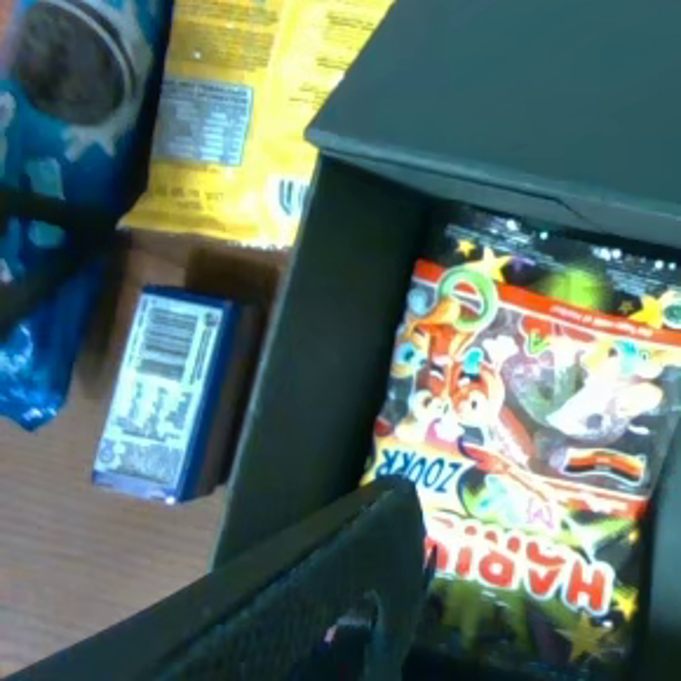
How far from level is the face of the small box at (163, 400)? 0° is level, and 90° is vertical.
1°.

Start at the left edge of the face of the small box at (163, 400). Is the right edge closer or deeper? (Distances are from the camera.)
Closer.

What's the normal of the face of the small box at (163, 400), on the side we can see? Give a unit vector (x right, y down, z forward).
(-0.49, -0.01, -0.87)

